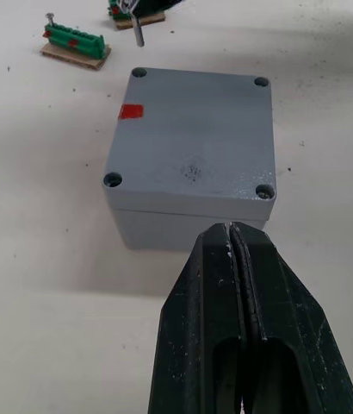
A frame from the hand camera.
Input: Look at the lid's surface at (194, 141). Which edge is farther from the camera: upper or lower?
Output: Upper
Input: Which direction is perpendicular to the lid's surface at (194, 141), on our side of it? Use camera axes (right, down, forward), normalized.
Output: [-0.02, -0.54, -0.84]
